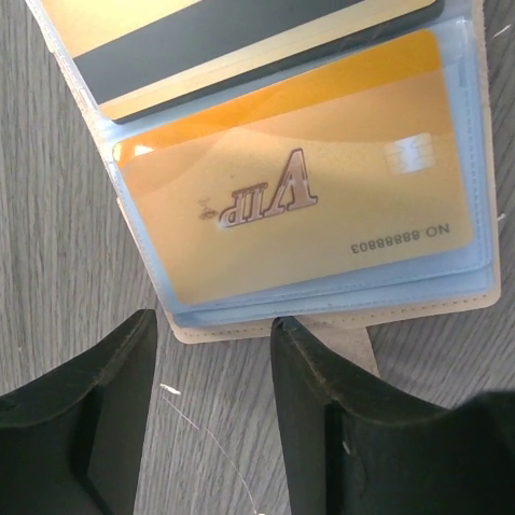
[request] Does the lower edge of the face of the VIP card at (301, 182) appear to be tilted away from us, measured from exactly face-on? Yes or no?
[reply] yes
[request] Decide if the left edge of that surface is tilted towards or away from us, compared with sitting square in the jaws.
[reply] away
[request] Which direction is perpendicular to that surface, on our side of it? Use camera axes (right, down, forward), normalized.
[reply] x=-0.17, y=0.45, z=-0.88
